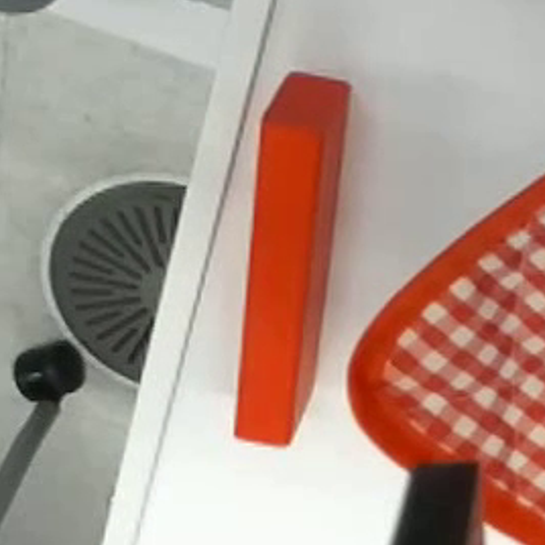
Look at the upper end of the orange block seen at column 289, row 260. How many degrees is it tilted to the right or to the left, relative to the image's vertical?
6° right
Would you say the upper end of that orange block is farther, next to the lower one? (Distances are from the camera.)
no
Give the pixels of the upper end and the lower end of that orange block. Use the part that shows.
column 308, row 74 and column 270, row 444
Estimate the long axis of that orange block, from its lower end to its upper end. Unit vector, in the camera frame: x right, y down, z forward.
[0.09, -0.87, -0.48]
